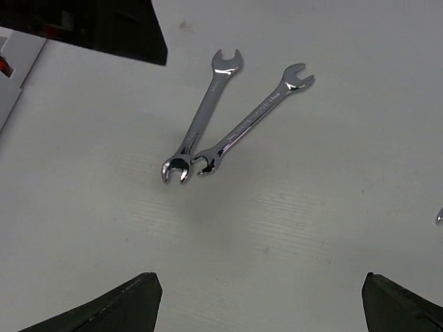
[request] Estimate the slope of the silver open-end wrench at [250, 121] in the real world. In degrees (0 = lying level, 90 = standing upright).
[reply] 0°
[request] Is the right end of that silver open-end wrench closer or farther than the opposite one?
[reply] farther
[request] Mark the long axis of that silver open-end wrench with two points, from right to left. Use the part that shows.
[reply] [306, 67] and [197, 172]
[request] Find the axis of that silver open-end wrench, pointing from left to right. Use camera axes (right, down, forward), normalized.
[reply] [0.71, -0.68, 0.16]
